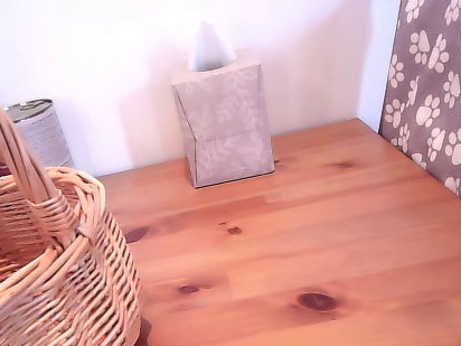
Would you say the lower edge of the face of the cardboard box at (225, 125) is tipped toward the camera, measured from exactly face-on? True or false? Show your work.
Normal (right, down, forward): (0.08, 0.40, -0.91)
Result: false
